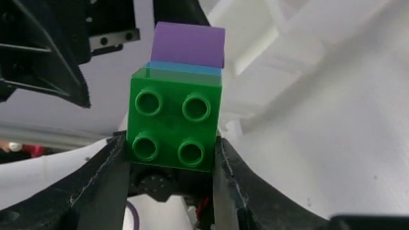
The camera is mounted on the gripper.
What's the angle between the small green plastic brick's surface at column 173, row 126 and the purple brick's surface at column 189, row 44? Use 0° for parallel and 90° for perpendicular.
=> 46°.
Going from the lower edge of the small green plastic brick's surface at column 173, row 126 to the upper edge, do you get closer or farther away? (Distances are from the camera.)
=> Closer.
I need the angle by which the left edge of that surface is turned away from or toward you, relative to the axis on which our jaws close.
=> 2° away from me.
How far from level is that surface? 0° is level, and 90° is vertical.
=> 62°.
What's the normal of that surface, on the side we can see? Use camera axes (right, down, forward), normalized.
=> [0.00, 0.34, -0.94]
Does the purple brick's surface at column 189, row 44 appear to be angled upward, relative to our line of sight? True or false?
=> True.
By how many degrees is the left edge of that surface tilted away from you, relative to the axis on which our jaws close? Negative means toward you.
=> -4
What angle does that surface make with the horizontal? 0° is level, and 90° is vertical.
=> 62°.
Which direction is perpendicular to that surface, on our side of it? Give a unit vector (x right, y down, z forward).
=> [0.11, -0.43, -0.90]
